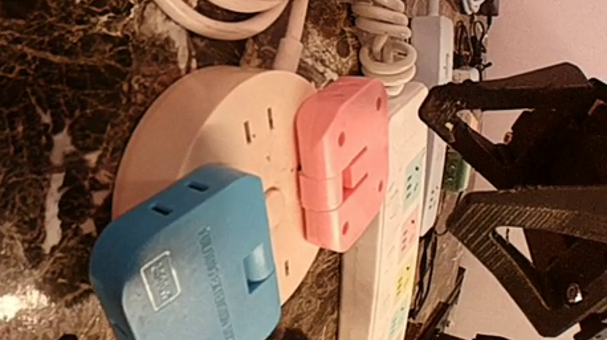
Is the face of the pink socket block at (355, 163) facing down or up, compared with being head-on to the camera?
down
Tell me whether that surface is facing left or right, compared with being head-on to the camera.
right
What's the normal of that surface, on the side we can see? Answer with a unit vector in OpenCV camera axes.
(0.84, 0.19, -0.52)
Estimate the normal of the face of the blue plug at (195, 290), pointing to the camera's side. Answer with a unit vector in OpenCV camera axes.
(0.82, 0.19, -0.54)
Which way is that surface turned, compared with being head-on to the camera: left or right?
right
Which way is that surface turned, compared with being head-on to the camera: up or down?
down
